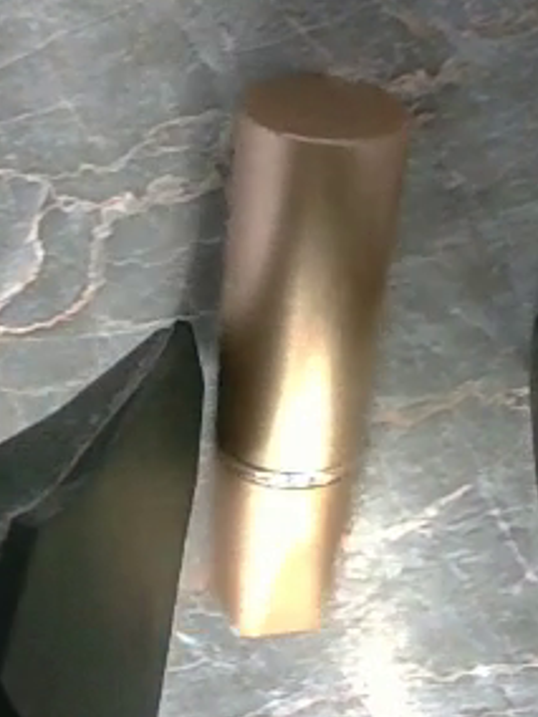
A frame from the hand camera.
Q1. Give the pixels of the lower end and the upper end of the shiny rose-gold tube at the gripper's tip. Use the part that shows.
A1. (x=263, y=636) and (x=333, y=77)

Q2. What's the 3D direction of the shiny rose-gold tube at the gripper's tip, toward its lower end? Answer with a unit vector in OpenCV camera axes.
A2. [-0.09, 0.82, 0.57]

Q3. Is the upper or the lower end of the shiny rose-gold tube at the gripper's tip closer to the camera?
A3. upper

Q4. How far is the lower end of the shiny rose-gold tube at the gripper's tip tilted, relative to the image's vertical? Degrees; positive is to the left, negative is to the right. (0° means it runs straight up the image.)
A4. 7

